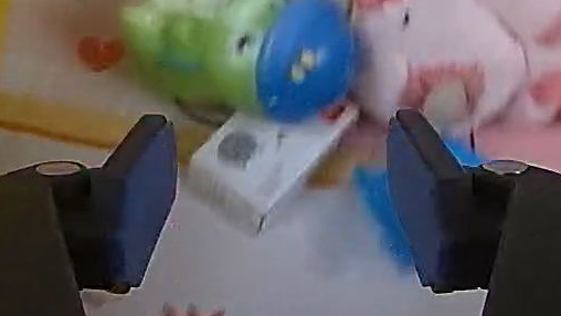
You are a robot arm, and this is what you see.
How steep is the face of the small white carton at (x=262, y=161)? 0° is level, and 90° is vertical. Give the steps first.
Normal (right, down, forward): (0.12, -0.49, -0.86)
Up: (0.13, -0.54, -0.83)
Result: 3 deg

